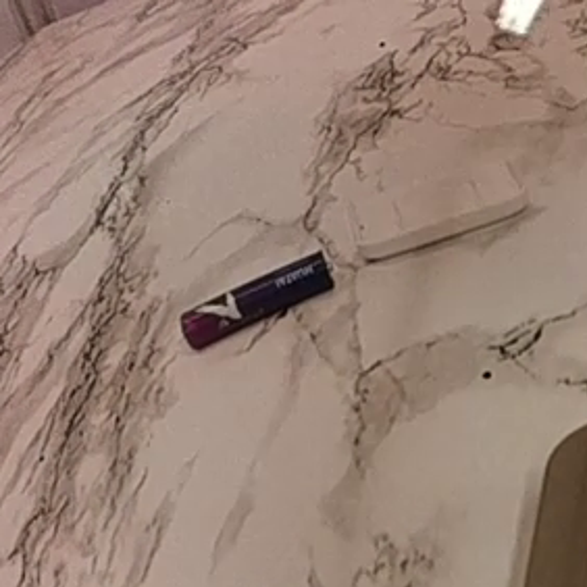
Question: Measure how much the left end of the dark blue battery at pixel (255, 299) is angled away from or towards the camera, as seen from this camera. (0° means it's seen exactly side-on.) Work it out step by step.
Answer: Ends: left (184, 334); right (328, 267)
Axis, right to left (right, down, forward): [-0.92, 0.38, 0.08]
Result: Away from the camera by 8 degrees

